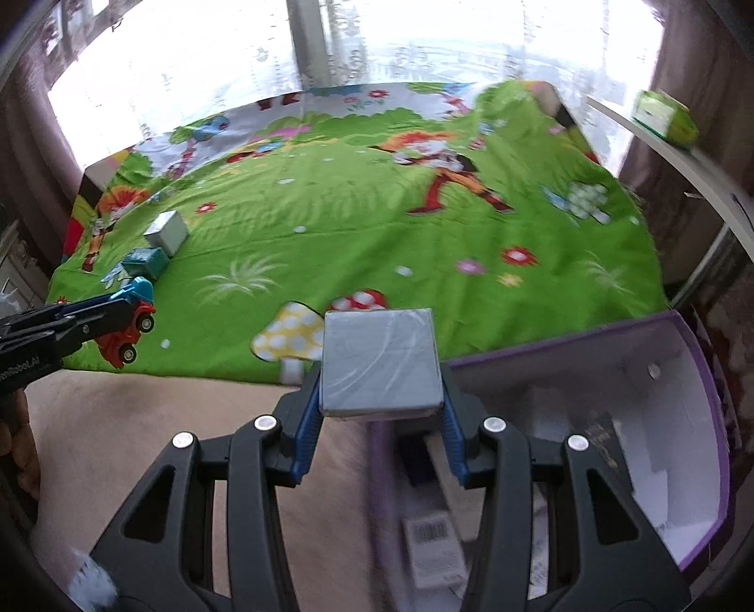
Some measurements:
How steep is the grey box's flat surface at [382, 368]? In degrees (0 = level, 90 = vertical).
9 degrees
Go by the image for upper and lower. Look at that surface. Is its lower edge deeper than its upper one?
no
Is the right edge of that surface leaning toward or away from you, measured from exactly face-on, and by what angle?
away by 4 degrees
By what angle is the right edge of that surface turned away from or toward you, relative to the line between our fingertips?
away by 3 degrees
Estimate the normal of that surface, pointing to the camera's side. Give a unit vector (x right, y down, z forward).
(0.04, -0.52, -0.85)
